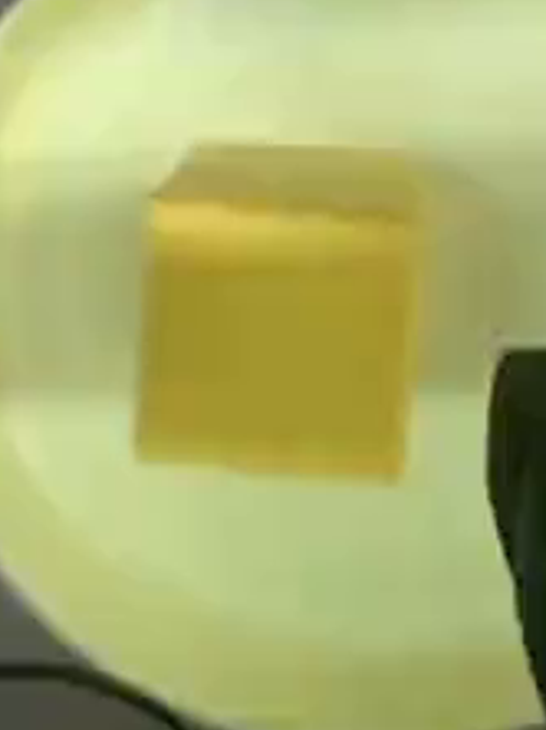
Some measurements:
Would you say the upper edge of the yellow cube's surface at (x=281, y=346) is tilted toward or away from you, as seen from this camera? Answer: toward me
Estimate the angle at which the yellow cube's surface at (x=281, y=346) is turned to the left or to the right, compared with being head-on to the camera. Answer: to the left by 5 deg
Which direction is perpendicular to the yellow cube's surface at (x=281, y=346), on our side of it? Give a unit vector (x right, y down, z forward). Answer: [-0.09, 0.30, -0.95]
